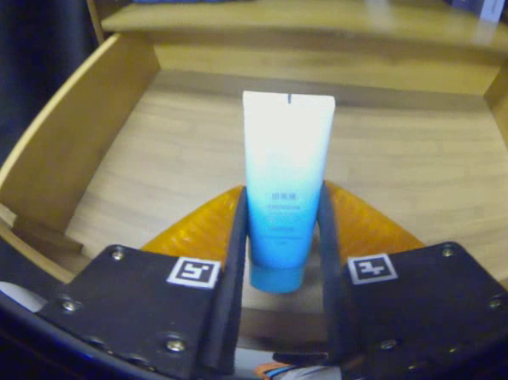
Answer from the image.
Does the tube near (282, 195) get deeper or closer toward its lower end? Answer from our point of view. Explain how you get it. Ends: lower (272, 293); upper (290, 93)
Axis, upper to lower (right, down, forward): (-0.03, 0.87, 0.49)
Result: Deeper
